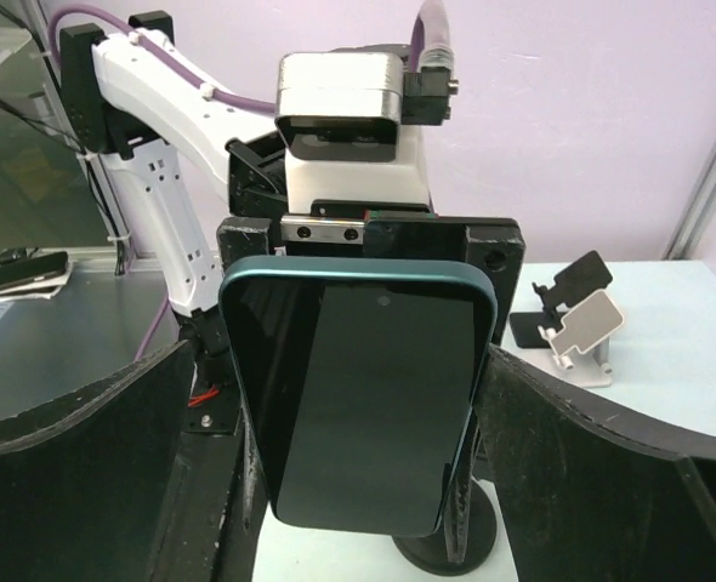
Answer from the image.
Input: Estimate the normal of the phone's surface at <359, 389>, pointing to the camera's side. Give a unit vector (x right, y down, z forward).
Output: (-0.05, 0.66, -0.75)
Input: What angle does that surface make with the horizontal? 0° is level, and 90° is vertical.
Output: 88 deg.
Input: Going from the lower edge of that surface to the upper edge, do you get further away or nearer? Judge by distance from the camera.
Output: Nearer.
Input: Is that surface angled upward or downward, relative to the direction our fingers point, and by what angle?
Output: Up by 9 deg.
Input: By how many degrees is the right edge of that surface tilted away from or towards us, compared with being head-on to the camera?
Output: Towards by 5 deg.
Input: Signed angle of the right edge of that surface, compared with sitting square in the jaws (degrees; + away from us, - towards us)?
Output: -5
